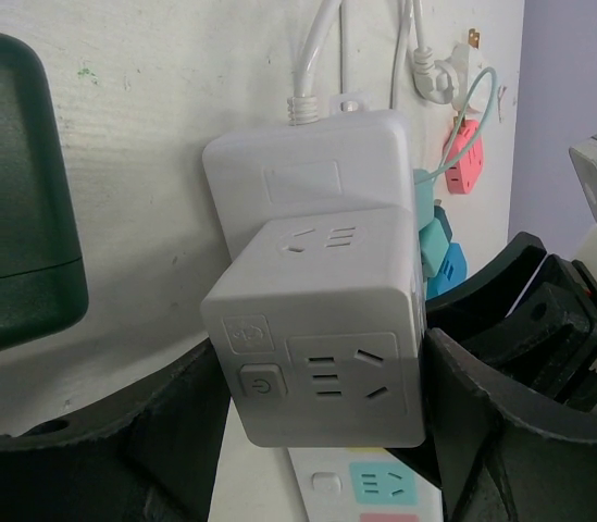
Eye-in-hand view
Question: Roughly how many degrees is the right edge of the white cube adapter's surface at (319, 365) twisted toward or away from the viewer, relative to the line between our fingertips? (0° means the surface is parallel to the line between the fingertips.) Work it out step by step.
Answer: Normal (right, down, forward): (-0.18, 0.40, -0.90)
Line between the fingertips: (0.99, 0.00, -0.12)
Result: 4 degrees toward the viewer

